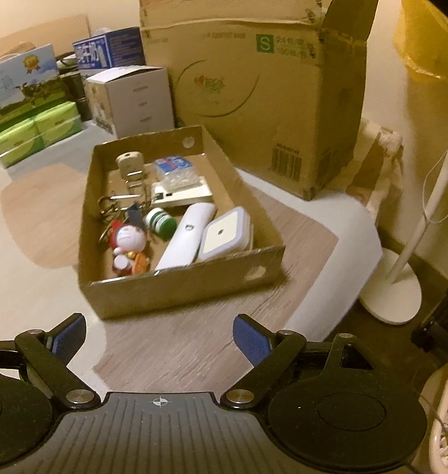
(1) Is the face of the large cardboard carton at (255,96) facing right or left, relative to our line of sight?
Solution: left
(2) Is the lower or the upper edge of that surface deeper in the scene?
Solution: lower
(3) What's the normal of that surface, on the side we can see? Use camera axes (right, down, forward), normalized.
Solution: x=-0.68, y=0.50, z=-0.54
